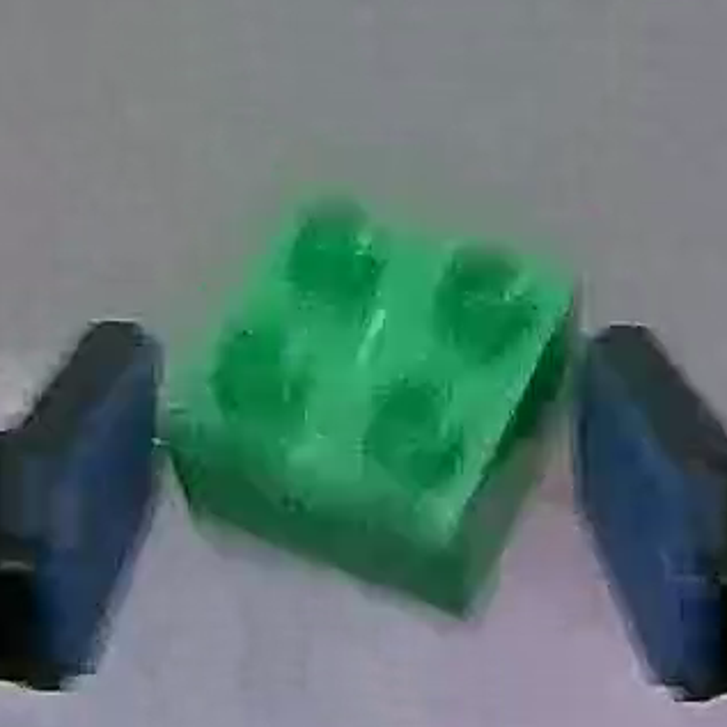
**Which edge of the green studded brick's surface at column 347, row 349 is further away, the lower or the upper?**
The upper edge

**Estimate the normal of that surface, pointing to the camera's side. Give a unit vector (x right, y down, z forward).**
(-0.10, -0.48, -0.87)

